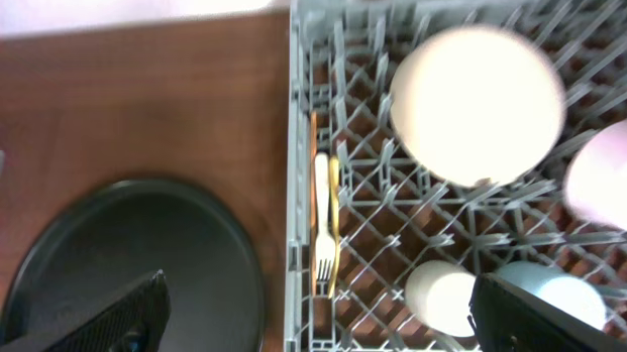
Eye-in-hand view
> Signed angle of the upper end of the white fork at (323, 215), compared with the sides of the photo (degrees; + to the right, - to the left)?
-3
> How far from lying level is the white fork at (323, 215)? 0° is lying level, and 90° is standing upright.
3 degrees
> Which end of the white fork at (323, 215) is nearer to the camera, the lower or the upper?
The lower end
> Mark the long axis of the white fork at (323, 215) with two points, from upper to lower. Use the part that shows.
(320, 152) and (326, 280)
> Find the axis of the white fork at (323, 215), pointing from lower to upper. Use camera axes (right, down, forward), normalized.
x=-0.04, y=-0.95, z=0.32
